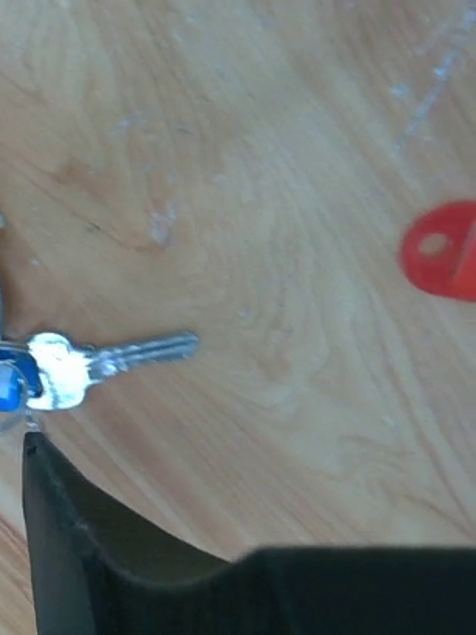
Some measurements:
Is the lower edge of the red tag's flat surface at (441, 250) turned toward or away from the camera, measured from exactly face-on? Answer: Away from the camera
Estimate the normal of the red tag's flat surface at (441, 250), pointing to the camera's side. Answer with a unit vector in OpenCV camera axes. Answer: x=-0.03, y=0.28, z=-0.96
